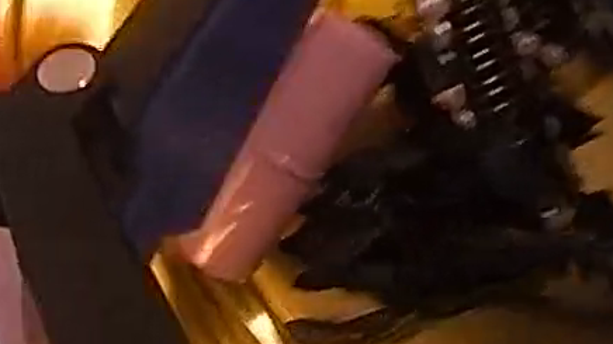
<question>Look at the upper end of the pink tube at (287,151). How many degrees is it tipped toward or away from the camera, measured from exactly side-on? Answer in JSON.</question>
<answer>{"direction": "toward", "degrees": 19}</answer>
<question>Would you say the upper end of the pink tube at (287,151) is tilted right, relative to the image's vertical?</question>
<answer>Yep</answer>
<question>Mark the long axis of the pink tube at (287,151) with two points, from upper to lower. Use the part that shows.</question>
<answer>(364,24) and (212,277)</answer>
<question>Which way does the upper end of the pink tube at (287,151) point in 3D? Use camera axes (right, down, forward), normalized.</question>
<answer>x=0.49, y=-0.81, z=-0.32</answer>
